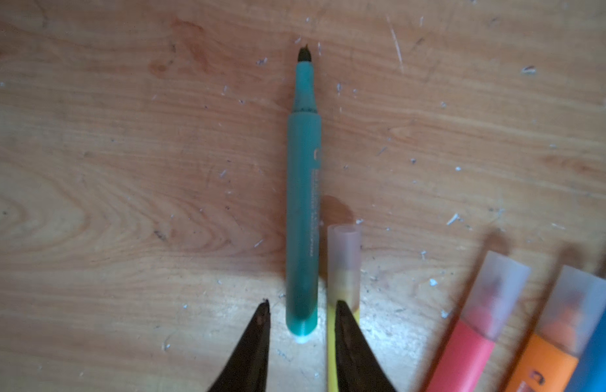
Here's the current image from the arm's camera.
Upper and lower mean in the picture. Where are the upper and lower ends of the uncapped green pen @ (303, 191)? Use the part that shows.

(304, 47) and (302, 337)

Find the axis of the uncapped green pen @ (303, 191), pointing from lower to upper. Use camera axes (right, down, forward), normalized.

(0.01, -1.00, -0.09)

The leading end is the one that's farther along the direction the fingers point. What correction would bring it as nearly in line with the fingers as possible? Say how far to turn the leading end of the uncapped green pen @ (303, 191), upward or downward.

turn it downward by 67°

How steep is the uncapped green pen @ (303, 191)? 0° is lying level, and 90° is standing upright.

3°

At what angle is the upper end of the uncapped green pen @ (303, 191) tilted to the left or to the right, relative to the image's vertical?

0°

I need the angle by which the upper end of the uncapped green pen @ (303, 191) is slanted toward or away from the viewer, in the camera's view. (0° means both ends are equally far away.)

toward the viewer by 6°

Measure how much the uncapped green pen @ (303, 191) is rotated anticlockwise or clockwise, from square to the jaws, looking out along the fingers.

0°

